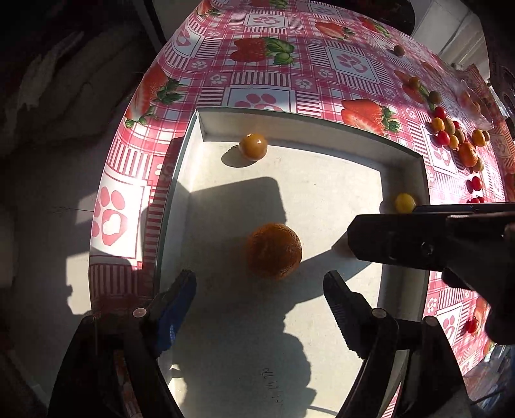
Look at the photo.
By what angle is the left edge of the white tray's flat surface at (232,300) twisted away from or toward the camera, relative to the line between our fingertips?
0°.
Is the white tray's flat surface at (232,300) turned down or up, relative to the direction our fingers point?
Up.
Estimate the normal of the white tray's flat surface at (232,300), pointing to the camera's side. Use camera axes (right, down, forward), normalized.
(0.00, -0.22, -0.97)
